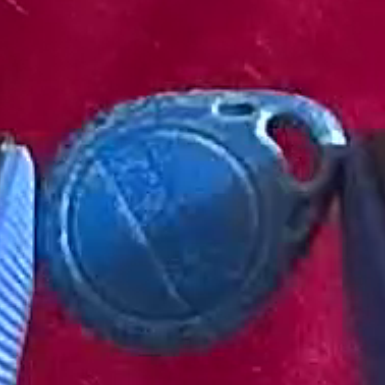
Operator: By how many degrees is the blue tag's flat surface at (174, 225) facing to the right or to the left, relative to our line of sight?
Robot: 1° right.
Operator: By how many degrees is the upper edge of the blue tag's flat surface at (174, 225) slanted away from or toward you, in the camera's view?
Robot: 1° away.
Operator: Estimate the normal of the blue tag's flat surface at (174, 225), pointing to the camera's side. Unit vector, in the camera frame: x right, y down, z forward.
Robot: (0.04, -0.05, -1.00)
